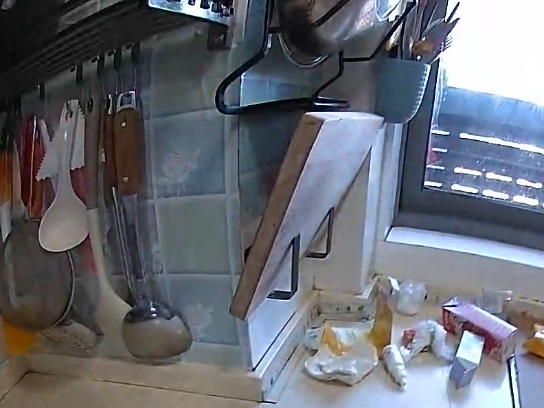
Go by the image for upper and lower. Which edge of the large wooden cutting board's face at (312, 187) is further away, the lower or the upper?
lower

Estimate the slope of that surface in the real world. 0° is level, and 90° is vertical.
69 degrees

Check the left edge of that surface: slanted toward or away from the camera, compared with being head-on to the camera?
toward

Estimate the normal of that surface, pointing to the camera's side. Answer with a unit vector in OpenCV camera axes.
x=0.87, y=0.40, z=-0.29

